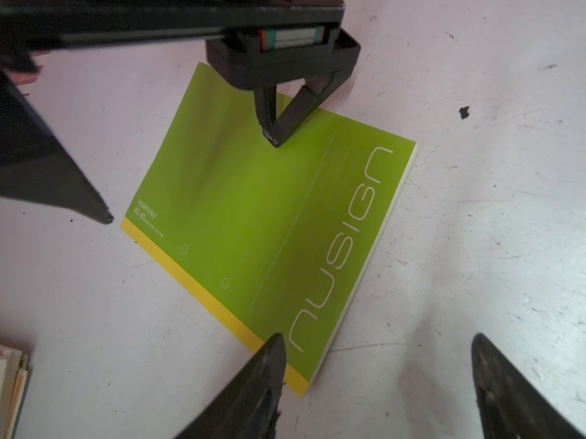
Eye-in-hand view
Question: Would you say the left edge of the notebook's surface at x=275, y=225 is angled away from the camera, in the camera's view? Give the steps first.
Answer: Normal (right, down, forward): [-0.57, -0.14, -0.81]
Result: yes

